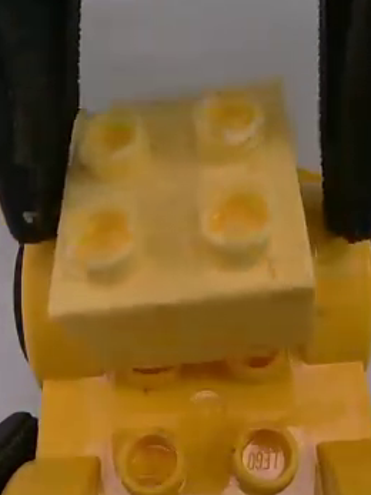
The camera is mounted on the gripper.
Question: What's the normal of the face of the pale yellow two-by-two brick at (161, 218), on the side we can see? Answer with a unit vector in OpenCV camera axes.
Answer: [-0.17, -0.46, -0.87]

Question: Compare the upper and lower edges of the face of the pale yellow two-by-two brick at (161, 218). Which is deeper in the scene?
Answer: Upper.

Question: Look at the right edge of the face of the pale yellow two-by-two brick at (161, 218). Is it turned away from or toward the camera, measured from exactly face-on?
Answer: Toward.

